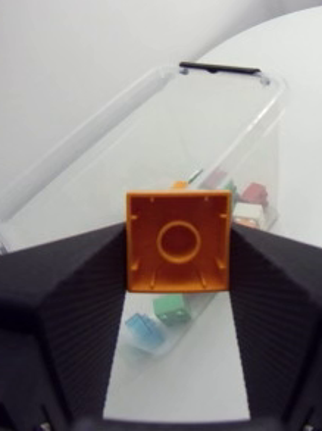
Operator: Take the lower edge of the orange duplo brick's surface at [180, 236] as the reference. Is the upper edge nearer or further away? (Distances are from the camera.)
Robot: Nearer.
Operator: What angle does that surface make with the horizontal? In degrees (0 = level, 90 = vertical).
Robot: 53°.
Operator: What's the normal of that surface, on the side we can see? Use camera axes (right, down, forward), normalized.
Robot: [-0.01, 0.16, -0.99]
